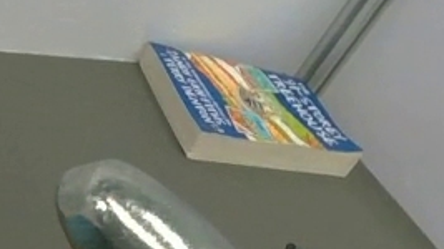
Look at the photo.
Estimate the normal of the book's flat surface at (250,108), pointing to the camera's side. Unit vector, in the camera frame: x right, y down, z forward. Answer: x=0.48, y=-0.74, z=-0.47
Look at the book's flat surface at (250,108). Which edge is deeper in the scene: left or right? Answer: right
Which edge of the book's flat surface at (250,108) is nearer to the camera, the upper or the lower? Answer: lower
